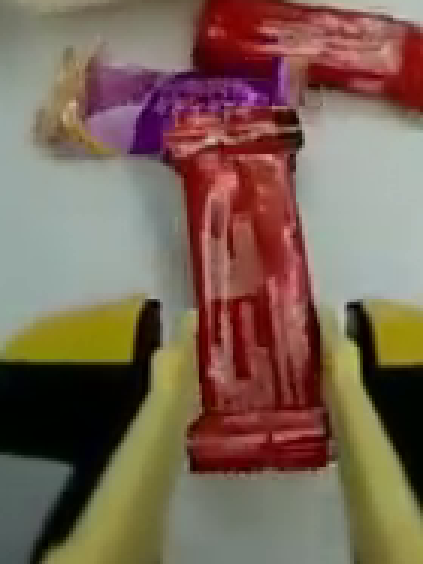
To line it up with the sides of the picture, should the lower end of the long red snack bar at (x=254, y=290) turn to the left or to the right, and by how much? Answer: turn it left by 5 degrees
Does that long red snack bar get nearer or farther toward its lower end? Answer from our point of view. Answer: nearer
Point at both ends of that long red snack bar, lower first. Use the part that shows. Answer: (x=272, y=473) and (x=237, y=105)
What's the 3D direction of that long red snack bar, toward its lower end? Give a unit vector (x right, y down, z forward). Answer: [0.05, 0.92, -0.38]
